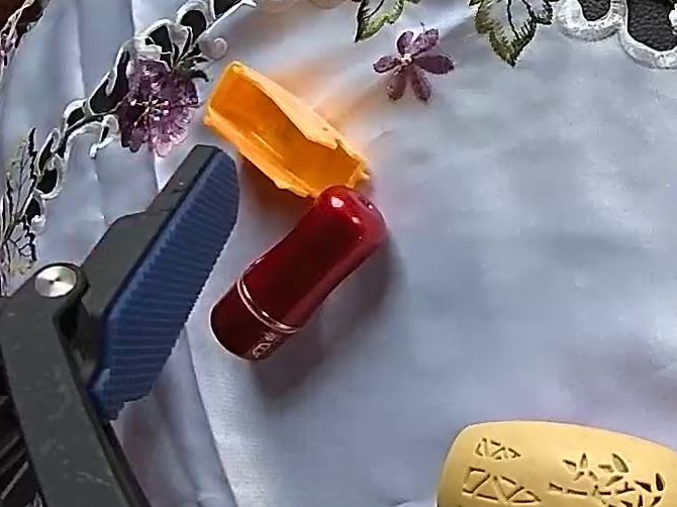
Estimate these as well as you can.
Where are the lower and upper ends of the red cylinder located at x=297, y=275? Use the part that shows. x=225, y=348 and x=369, y=201
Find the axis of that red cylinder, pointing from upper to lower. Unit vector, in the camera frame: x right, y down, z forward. x=-0.66, y=0.70, z=0.29
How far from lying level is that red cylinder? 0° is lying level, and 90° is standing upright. 5°.
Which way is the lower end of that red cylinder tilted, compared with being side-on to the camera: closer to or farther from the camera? Farther.
